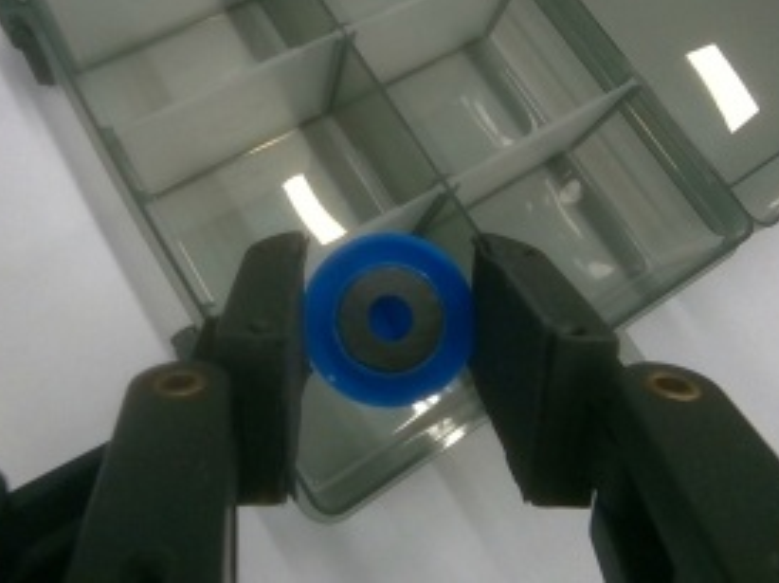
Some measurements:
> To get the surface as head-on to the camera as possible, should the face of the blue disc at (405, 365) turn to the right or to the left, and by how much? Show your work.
Normal (right, down, forward): (0.02, 0.00, -1.00)
Result: Turn it left by 2 degrees
